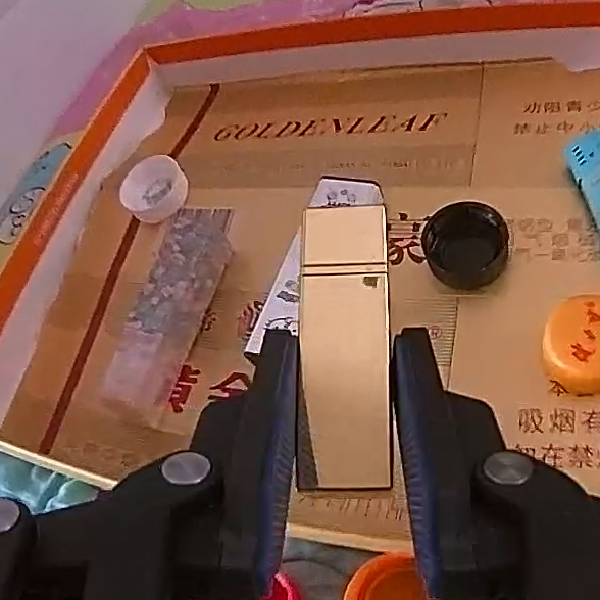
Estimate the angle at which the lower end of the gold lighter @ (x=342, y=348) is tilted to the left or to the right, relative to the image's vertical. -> 0 degrees.
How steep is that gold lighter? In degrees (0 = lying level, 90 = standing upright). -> 13 degrees.
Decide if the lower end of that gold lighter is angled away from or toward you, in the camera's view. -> Toward.
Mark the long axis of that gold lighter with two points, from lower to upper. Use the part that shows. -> (x=343, y=491) and (x=341, y=204)
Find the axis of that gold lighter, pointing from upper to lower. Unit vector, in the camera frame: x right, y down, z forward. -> x=-0.03, y=0.93, z=-0.36
